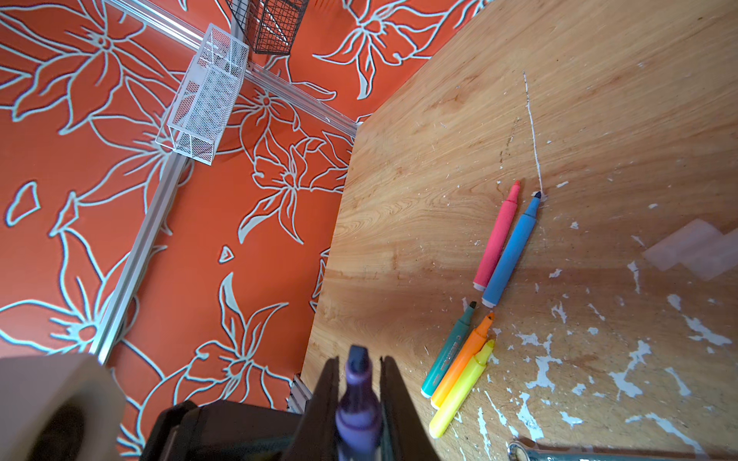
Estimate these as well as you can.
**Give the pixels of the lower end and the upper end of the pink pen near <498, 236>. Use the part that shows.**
<478, 290> and <518, 181>

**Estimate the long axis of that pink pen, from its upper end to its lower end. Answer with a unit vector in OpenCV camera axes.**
x=-0.35, y=0.93, z=0.05

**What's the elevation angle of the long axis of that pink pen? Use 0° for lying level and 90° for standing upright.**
0°

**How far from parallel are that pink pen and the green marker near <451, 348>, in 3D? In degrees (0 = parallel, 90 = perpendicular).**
8°

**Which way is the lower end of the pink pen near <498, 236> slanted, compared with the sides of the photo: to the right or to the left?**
Left

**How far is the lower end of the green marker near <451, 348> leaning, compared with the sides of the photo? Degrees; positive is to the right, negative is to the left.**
-28

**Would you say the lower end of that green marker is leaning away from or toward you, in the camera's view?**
Away

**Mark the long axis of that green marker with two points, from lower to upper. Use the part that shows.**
<424, 396> and <475, 302>

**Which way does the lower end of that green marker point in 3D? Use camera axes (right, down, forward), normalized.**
x=-0.43, y=0.89, z=0.15

